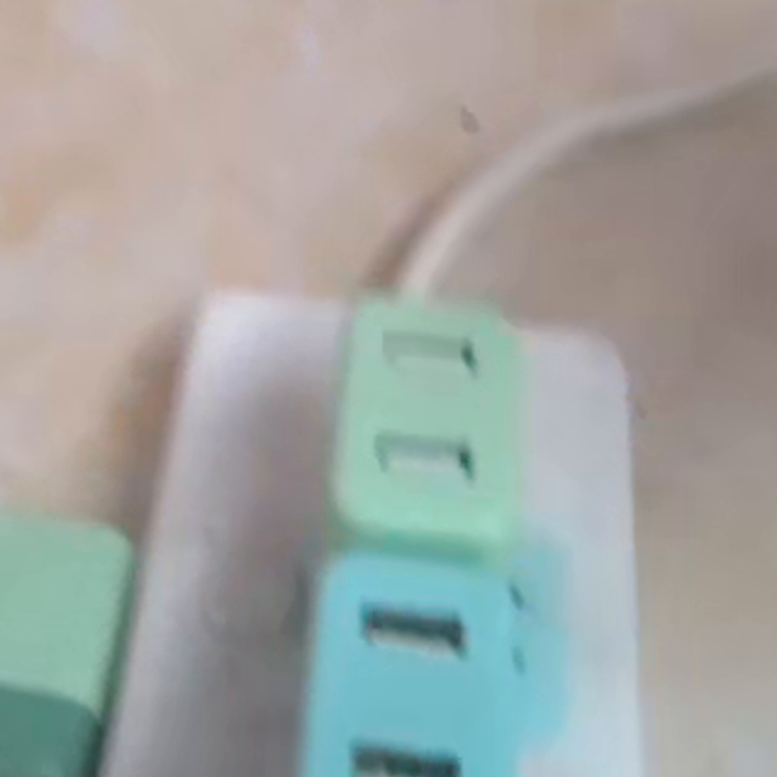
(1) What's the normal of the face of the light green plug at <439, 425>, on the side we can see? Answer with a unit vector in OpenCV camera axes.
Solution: x=0.08, y=-0.65, z=-0.75
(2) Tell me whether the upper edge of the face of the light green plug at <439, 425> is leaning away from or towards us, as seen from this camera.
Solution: Away
